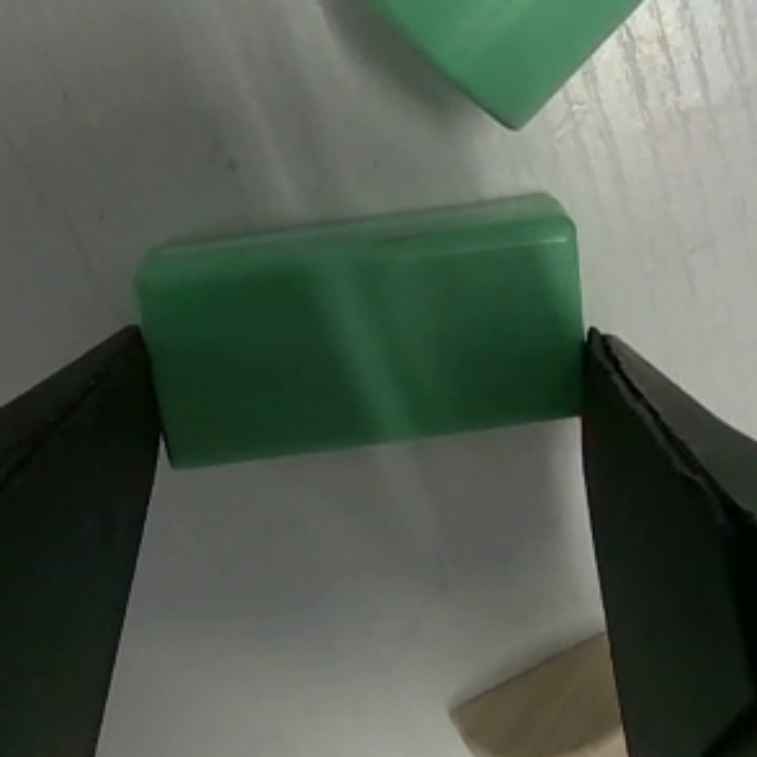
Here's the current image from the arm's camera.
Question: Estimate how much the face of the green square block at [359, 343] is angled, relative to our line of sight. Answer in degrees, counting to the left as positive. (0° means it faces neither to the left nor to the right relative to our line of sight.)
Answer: -1

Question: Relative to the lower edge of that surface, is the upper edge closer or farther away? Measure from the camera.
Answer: Closer

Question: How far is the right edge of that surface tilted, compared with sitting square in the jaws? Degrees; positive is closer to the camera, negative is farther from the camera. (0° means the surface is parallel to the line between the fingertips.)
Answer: -4

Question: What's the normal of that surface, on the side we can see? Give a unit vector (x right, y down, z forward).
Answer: x=0.03, y=0.41, z=-0.91

